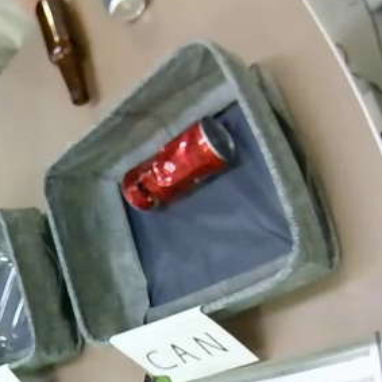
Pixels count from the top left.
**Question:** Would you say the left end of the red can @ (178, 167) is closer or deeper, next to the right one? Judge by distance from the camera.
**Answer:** Deeper

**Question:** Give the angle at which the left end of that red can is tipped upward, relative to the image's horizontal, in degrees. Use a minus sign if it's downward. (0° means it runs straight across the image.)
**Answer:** -35

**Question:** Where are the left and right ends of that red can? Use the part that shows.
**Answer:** (128, 202) and (228, 132)

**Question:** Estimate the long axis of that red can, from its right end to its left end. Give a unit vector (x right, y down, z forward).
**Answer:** [-0.74, 0.47, 0.49]

